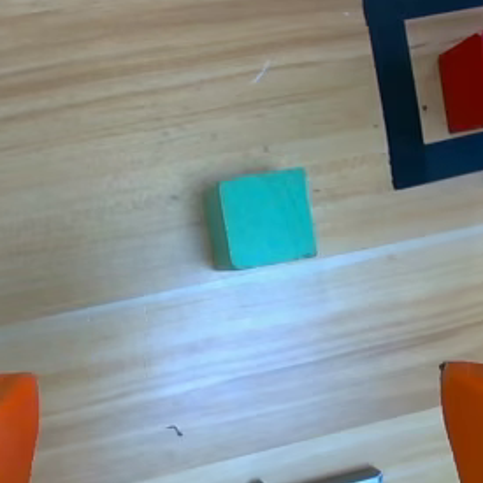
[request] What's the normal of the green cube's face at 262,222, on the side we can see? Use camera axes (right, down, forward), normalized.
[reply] x=0.21, y=-0.05, z=-0.98
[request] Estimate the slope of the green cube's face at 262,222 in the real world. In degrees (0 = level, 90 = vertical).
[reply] 1°
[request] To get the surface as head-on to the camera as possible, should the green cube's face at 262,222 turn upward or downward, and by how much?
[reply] Turn it 5° down
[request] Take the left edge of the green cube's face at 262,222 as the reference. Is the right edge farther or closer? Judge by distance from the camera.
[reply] Farther
